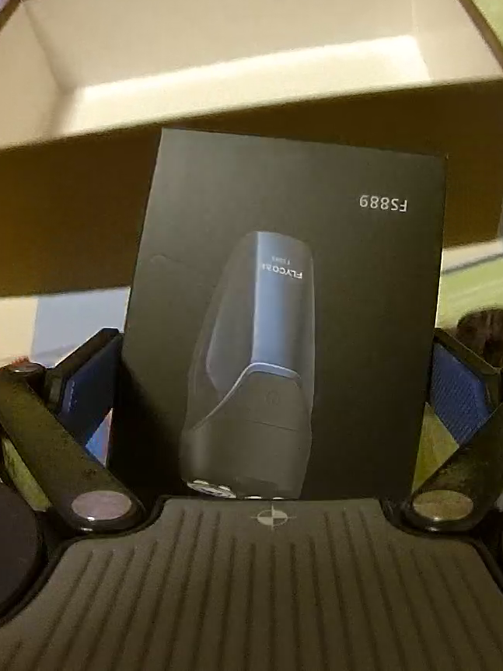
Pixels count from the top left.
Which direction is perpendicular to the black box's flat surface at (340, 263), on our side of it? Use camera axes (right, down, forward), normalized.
(-0.11, -0.06, -0.99)
